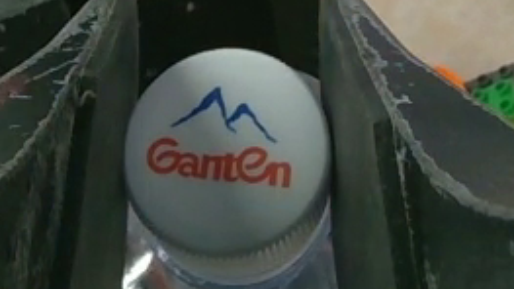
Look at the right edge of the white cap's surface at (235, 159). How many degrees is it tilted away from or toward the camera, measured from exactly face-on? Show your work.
Normal (right, down, forward): [-0.08, -0.17, -0.98]
Result: 6 degrees toward
